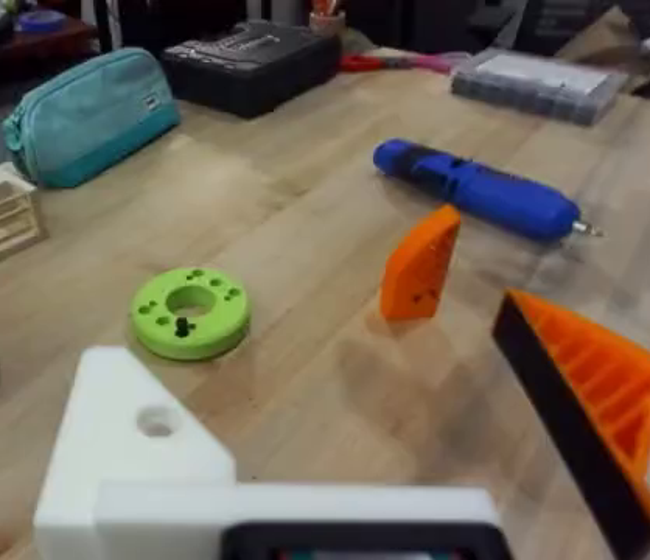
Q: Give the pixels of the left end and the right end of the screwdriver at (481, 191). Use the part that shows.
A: (376, 148) and (599, 238)
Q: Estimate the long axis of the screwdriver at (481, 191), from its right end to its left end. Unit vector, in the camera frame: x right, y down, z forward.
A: [-0.73, -0.46, 0.50]
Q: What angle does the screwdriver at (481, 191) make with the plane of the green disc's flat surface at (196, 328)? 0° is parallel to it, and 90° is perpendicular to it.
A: 0°.
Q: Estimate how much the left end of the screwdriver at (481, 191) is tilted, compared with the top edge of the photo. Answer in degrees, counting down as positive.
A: -22
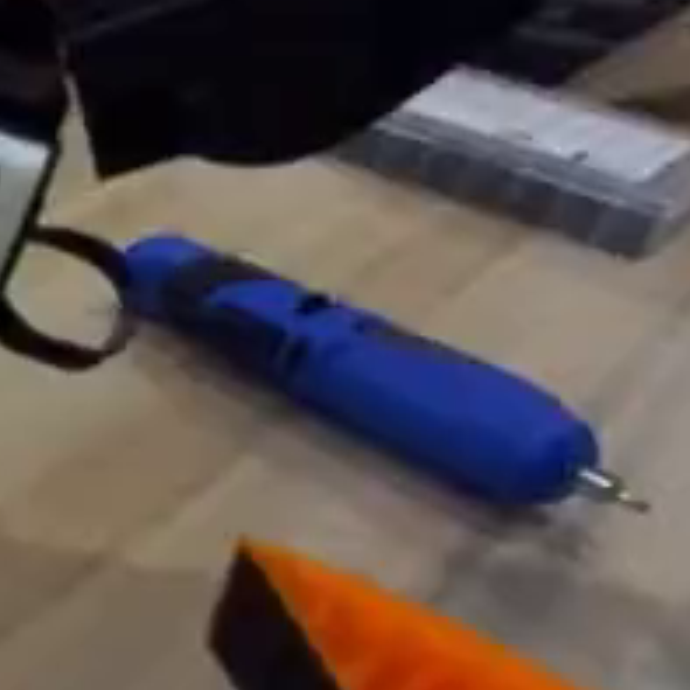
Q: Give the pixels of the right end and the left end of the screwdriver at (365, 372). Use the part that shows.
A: (642, 514) and (127, 251)
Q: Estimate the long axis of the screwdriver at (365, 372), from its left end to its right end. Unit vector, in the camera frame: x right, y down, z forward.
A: [0.80, 0.48, -0.36]
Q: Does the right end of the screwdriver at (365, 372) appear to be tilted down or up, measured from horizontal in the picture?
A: Down.
